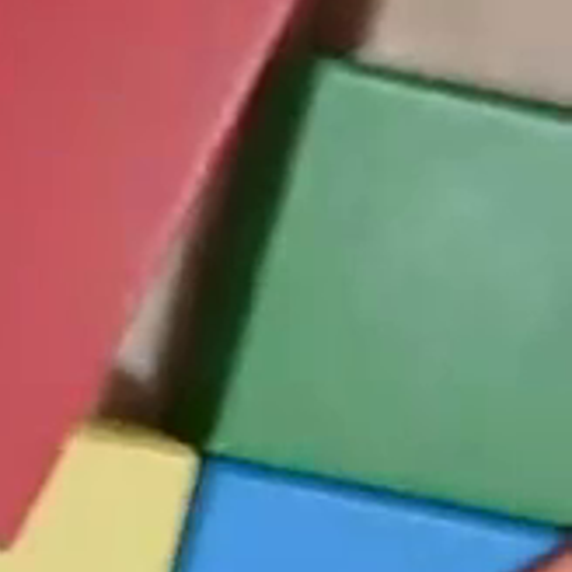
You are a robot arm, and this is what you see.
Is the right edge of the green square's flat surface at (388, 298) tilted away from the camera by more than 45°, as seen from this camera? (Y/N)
N

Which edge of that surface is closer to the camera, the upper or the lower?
Upper.

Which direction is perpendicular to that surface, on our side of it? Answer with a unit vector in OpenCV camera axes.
(0.43, 0.20, -0.88)

